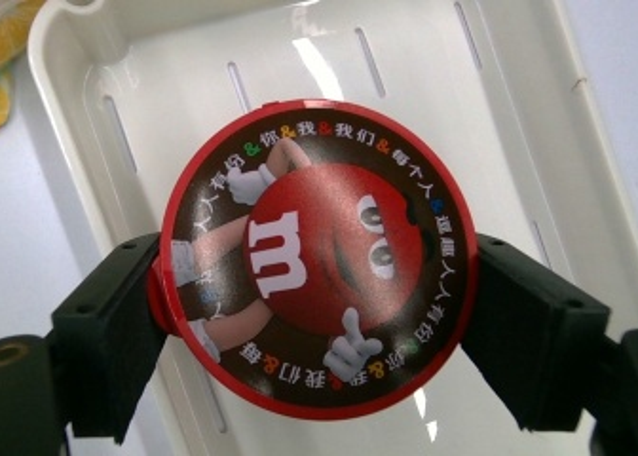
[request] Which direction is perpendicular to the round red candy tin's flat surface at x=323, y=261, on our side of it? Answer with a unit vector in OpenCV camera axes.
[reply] (0.18, -0.16, -0.97)
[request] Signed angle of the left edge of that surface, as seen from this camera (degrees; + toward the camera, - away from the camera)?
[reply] 11
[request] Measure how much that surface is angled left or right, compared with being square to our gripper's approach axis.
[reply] Right by 4°
